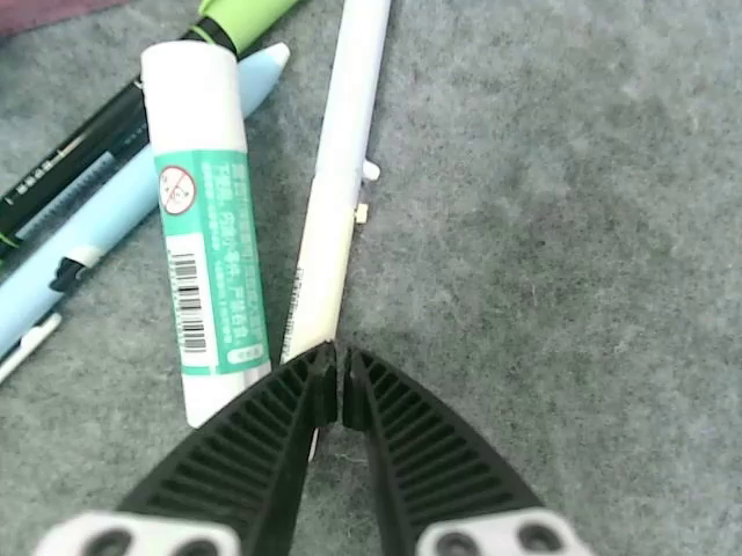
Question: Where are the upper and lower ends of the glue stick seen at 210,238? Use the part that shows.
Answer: 185,41 and 232,420

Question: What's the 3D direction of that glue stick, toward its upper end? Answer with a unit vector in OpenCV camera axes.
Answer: x=-0.08, y=-0.99, z=-0.13

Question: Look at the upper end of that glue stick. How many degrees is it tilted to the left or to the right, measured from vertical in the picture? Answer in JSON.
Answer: {"direction": "left", "degrees": 7}

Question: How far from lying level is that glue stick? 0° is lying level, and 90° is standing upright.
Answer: 12 degrees

